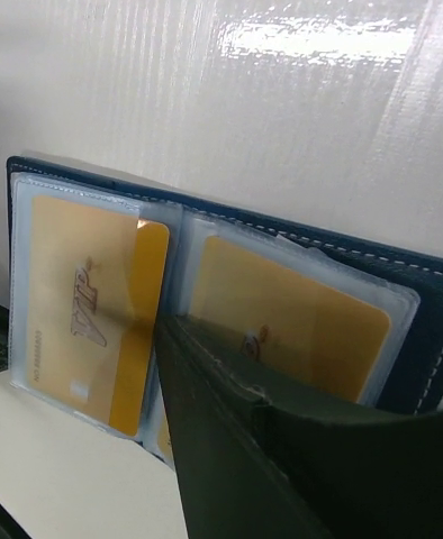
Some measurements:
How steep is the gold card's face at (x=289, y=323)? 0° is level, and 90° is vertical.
4 degrees

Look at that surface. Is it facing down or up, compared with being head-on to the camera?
down

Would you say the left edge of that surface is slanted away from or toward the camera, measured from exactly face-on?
away

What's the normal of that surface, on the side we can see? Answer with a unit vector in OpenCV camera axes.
(-0.42, 0.17, -0.89)

